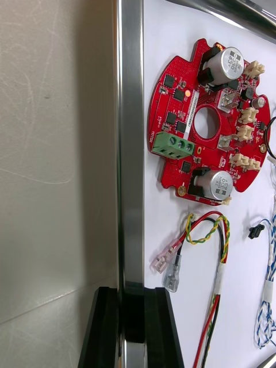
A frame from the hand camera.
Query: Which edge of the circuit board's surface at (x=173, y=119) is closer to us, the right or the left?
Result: the left edge
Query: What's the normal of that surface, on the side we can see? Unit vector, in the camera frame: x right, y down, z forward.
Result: x=0.40, y=0.14, z=-0.91
